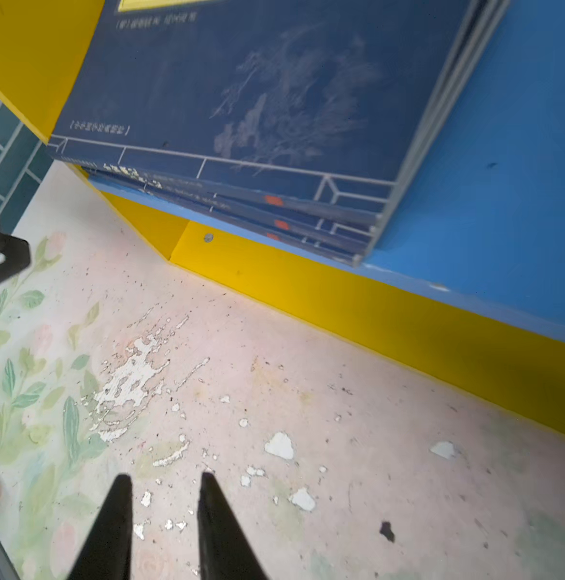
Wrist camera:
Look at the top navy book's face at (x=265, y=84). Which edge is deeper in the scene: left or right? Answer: The left edge
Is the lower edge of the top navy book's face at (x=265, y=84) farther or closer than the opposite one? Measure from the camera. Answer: Closer
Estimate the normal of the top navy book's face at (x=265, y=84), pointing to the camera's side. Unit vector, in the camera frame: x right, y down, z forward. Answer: x=-0.18, y=-0.28, z=-0.94
